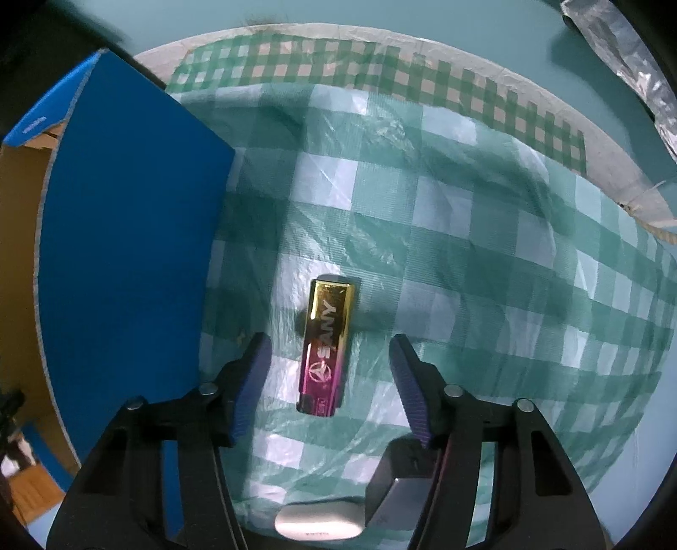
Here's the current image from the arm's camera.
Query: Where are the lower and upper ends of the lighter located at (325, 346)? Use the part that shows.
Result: (315, 416) and (334, 275)
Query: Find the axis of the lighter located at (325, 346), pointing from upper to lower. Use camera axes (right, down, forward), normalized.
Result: x=-0.13, y=0.99, z=0.06
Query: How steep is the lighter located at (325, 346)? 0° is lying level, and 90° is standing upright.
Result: 1 degree.
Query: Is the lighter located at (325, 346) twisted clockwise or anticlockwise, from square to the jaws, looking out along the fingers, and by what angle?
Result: Clockwise by 7 degrees.
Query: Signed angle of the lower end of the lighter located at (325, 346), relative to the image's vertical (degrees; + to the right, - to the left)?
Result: -8
